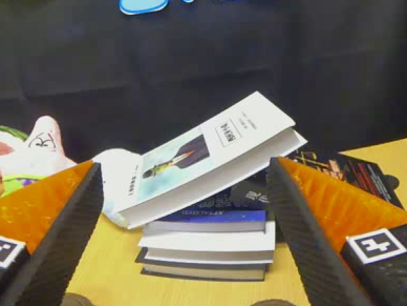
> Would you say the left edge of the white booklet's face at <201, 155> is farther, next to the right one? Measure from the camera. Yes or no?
Yes
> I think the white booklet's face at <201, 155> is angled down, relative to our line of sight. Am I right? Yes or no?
No
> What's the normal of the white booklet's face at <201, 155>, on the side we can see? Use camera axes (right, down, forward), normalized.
x=-0.54, y=-0.74, z=-0.41
